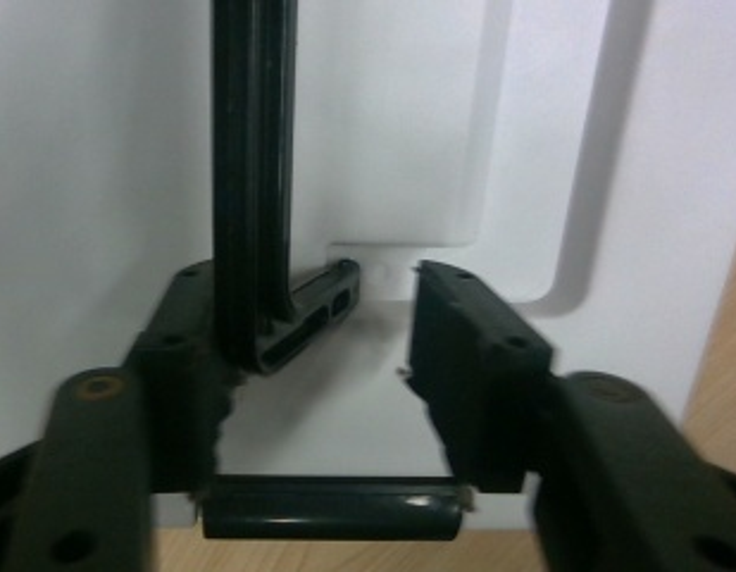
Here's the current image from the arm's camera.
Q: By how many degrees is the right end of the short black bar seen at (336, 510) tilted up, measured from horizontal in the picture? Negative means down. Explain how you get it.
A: Ends: right (472, 509); left (206, 510)
Result: 0
